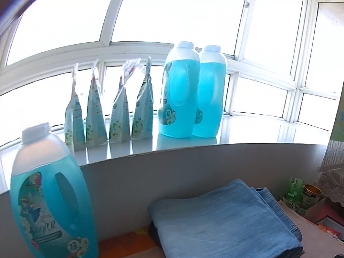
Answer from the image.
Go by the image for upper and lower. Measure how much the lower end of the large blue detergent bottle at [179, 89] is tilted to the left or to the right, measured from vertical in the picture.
left by 6°
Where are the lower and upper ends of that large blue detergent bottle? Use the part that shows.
[175, 138] and [186, 41]
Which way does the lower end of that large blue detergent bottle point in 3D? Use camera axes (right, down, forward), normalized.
x=-0.02, y=1.00, z=0.07
